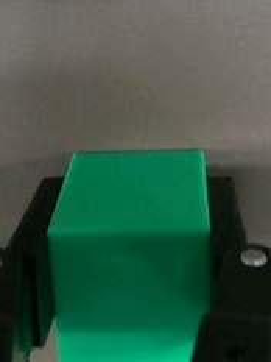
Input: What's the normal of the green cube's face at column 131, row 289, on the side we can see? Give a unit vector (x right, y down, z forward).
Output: (-0.07, 0.47, -0.88)
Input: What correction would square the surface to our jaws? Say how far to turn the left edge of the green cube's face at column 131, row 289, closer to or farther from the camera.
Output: Turn it closer to the camera by 1°
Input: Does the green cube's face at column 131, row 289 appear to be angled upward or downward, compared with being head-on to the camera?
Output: Down
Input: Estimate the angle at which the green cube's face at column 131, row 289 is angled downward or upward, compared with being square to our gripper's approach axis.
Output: Down by 4°
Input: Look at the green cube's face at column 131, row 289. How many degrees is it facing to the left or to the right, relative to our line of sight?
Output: Left by 5°
